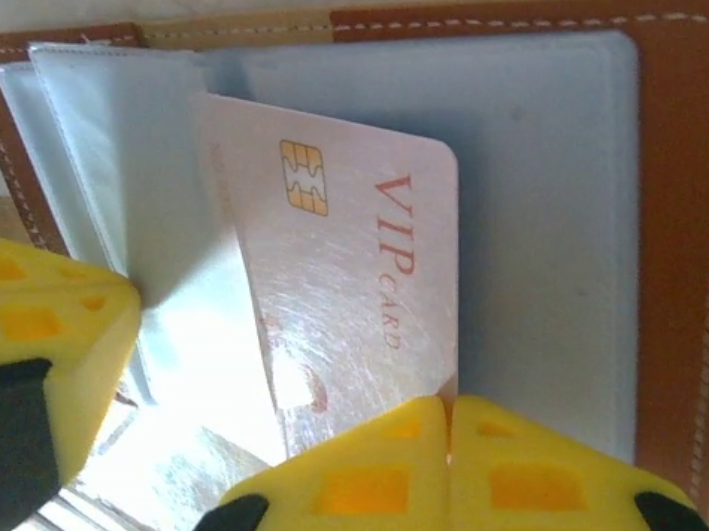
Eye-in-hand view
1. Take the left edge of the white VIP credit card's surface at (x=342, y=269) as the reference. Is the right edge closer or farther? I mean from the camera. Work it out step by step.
Normal (right, down, forward): x=-0.59, y=0.44, z=-0.68
Result: closer
